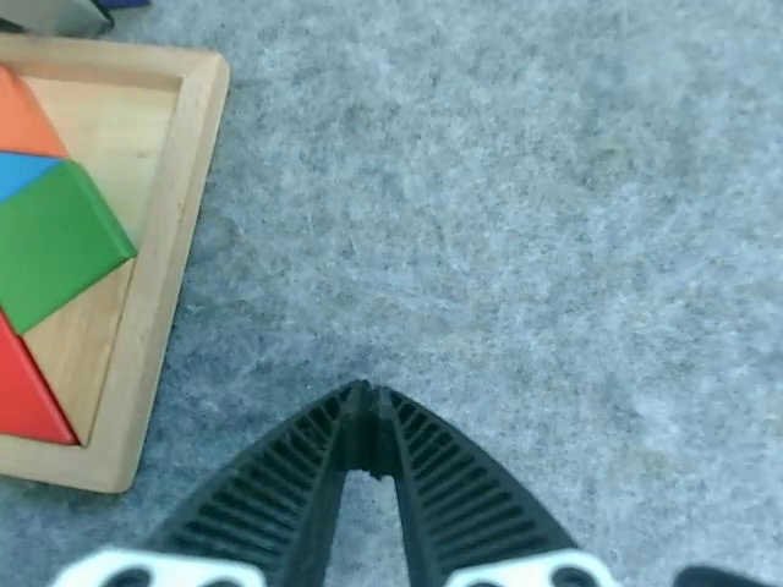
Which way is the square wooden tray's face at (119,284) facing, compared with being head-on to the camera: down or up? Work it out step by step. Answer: Normal (right, down, forward): [-0.09, -0.20, -0.97]
Result: up
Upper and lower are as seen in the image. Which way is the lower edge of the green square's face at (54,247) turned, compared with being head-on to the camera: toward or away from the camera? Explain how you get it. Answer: Normal (right, down, forward): [-0.06, -0.19, -0.98]
Result: toward the camera
